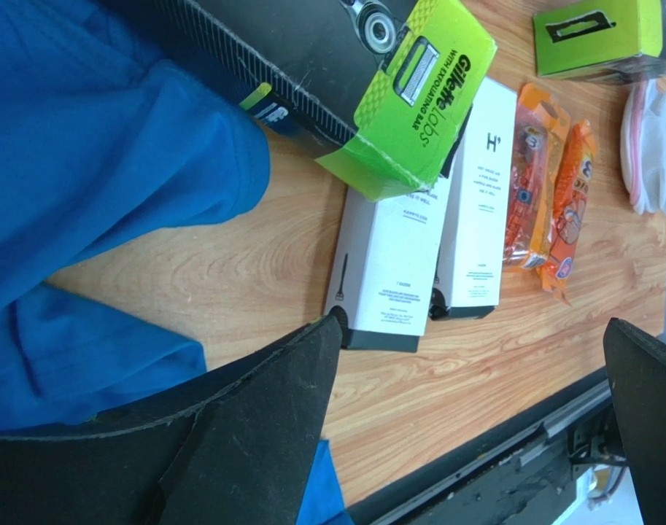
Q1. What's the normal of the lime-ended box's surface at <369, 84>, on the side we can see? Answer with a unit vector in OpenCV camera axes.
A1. (0.43, 0.04, -0.90)

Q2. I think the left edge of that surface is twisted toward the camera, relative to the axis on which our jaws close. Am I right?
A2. yes

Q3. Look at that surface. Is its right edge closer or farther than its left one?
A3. farther

